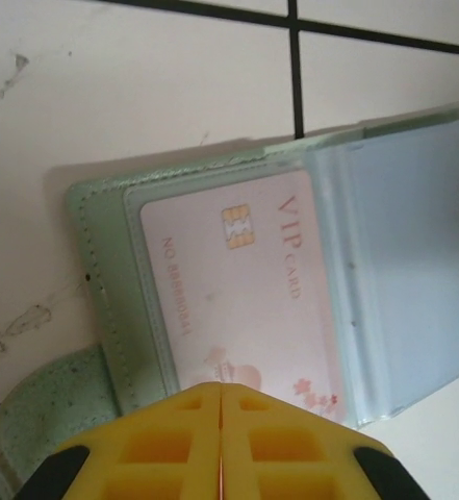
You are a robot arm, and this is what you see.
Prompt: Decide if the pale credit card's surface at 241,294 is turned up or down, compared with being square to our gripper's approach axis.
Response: Up

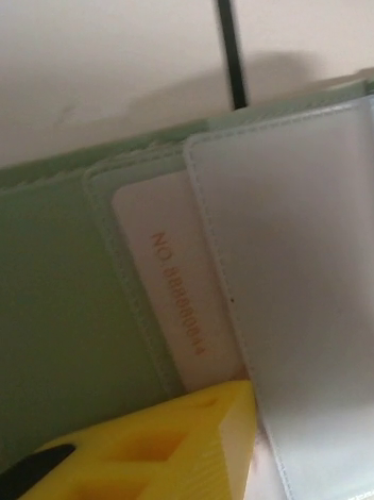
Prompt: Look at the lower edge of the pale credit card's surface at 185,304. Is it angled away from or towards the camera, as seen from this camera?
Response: Away from the camera

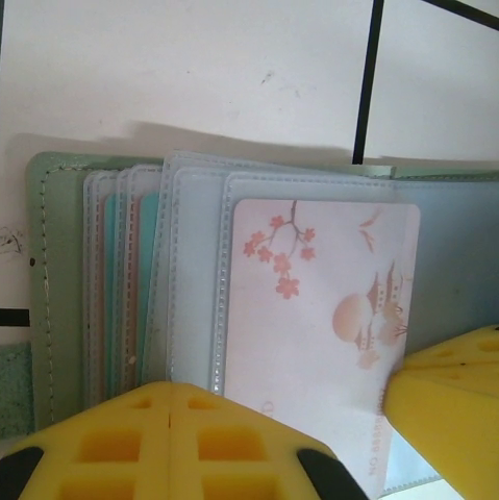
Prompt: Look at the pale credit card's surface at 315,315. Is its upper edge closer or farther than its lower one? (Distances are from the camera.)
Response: Closer

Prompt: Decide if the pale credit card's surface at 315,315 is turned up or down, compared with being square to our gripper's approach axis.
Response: Up

